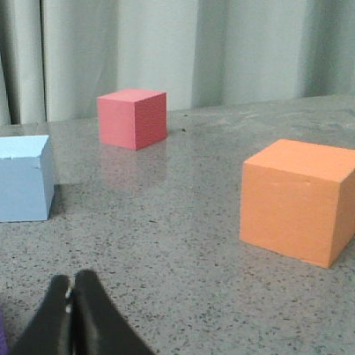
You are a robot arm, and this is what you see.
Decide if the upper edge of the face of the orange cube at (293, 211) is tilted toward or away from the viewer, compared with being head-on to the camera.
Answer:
Toward
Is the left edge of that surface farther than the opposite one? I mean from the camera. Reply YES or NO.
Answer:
YES
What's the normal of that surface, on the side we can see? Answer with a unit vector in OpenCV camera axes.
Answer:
(-0.56, 0.34, -0.76)
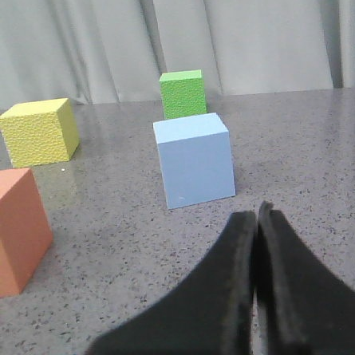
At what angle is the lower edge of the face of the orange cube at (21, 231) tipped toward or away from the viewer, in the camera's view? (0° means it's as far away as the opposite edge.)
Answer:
Toward by 7°
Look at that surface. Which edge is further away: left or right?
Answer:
Right
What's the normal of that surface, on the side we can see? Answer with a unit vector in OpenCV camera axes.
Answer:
(0.99, -0.09, -0.13)
